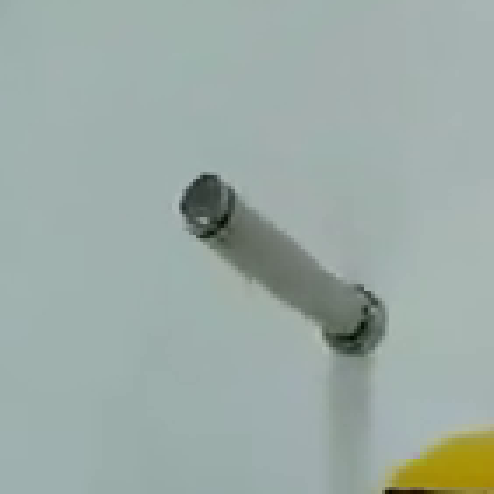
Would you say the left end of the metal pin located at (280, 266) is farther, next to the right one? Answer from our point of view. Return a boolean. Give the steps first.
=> Ends: left (185, 188); right (380, 338)
Axis, right to left (right, down, forward): (-0.60, -0.42, -0.68)
Result: false
